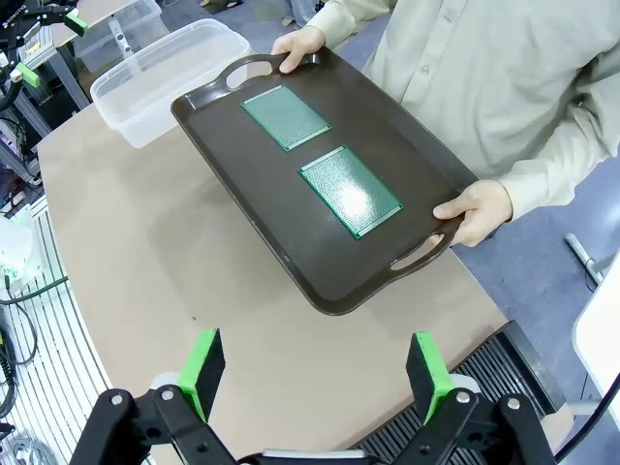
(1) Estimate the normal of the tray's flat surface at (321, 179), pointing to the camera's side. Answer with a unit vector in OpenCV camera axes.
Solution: [0.04, -0.42, -0.91]
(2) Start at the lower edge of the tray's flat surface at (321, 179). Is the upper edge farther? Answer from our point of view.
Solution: Yes
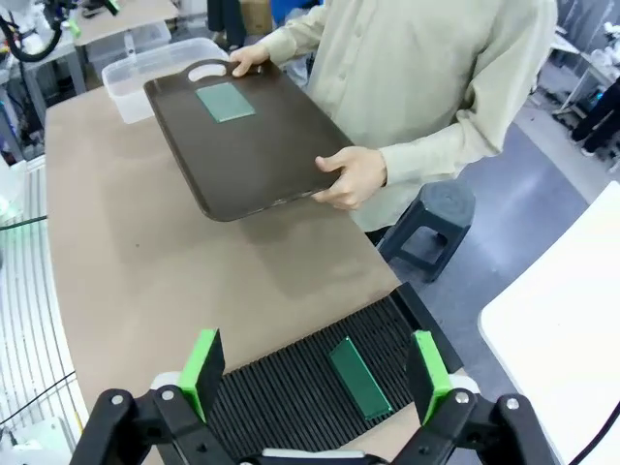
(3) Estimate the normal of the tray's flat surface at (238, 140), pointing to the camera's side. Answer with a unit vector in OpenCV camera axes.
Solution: [0.20, -0.57, -0.80]
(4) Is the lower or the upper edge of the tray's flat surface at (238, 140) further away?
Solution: The upper edge
